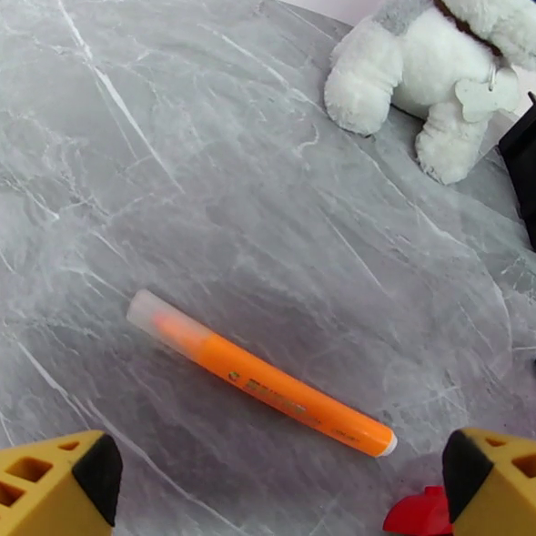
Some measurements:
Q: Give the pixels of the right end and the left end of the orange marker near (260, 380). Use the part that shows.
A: (394, 448) and (132, 300)
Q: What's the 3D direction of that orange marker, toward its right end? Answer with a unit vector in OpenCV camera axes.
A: x=0.85, y=0.52, z=0.01
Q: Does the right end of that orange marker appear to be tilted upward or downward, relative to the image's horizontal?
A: Down
